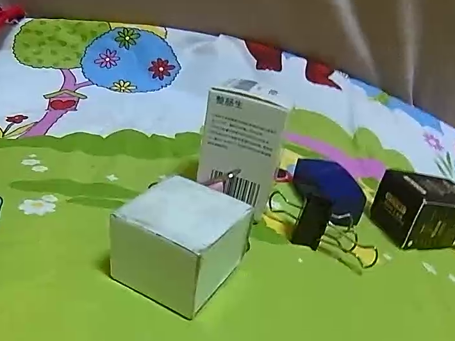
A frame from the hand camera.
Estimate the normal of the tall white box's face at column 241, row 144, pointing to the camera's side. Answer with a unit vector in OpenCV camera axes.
x=-0.40, y=0.19, z=-0.90
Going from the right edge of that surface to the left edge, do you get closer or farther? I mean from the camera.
farther
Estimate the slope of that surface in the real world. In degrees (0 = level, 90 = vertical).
82°
